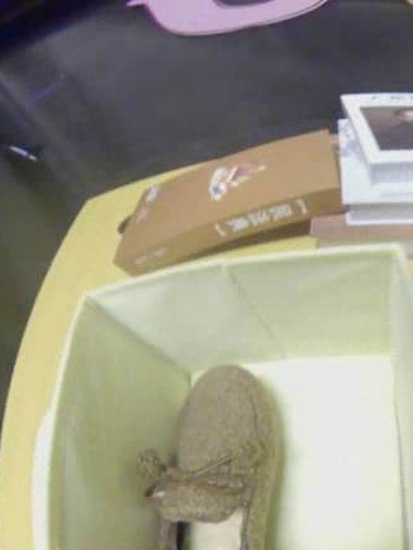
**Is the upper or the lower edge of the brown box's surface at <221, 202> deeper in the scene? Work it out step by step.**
Normal (right, down, forward): (-0.53, -0.59, -0.61)
Result: upper

